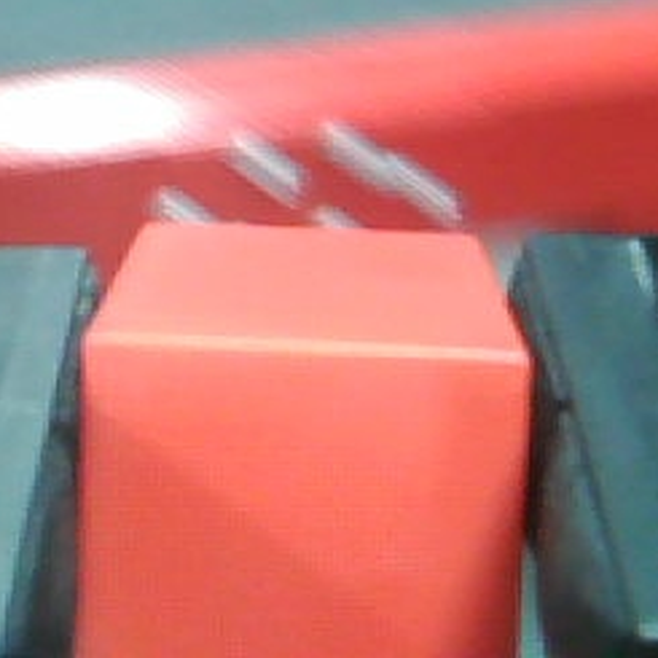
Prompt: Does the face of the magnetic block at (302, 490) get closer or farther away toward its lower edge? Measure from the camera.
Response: Farther away.

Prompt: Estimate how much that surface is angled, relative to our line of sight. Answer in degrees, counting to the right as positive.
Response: -2

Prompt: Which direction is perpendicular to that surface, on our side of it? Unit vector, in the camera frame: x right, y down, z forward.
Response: (-0.02, 0.41, -0.91)

